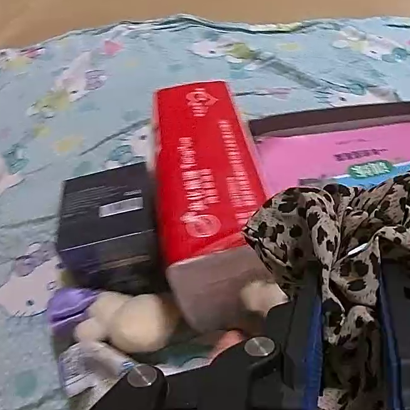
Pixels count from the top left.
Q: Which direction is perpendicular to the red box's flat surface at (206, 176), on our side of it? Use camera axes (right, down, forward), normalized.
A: (-0.12, -0.65, -0.75)
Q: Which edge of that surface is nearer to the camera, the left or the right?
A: right
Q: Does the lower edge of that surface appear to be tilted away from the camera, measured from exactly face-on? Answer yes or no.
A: no
